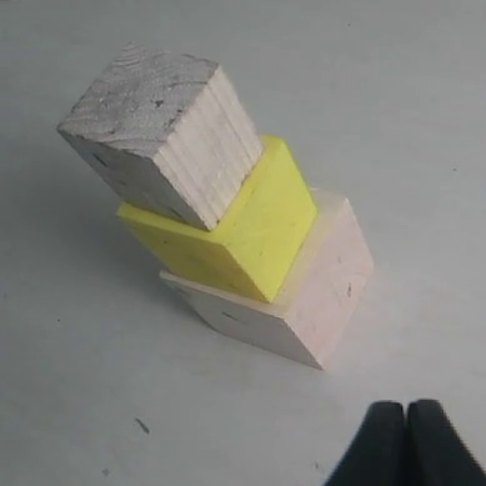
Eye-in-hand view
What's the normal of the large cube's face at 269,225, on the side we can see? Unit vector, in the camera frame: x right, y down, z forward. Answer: (0.80, 0.25, -0.55)
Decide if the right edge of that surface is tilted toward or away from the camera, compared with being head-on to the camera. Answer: away from the camera
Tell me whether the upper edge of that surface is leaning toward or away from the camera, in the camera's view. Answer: toward the camera
